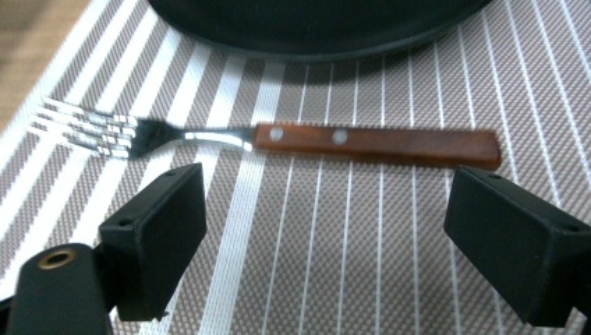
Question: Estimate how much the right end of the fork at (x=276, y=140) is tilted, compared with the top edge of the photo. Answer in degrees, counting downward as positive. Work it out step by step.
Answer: Ends: right (x=501, y=148); left (x=30, y=132)
Result: 2

